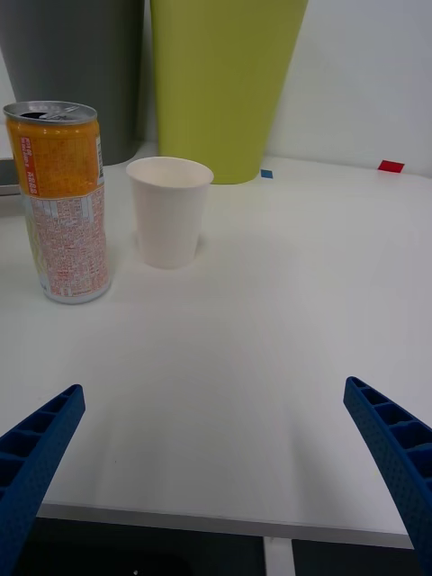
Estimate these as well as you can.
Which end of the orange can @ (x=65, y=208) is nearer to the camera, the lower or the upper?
Upper
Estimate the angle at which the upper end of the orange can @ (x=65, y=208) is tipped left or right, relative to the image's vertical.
Left by 8 degrees
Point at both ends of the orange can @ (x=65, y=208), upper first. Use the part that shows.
(x=49, y=101) and (x=79, y=303)
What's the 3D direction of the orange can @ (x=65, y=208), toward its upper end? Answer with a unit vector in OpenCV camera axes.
x=0.12, y=-0.79, z=-0.60
